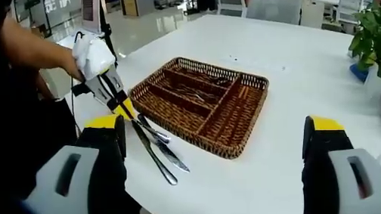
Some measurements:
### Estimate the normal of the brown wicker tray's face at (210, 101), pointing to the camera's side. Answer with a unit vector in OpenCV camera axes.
x=-0.14, y=-0.66, z=-0.74

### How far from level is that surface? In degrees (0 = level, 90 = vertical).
5°

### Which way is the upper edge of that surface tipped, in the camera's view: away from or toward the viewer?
Away

